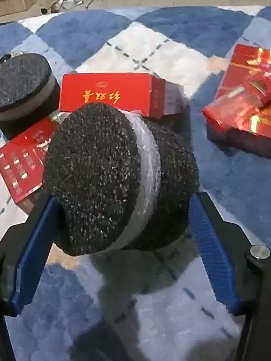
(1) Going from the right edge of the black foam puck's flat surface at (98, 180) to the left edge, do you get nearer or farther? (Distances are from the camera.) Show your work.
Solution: Normal (right, down, forward): [-0.54, -0.15, -0.83]
Result: Farther.
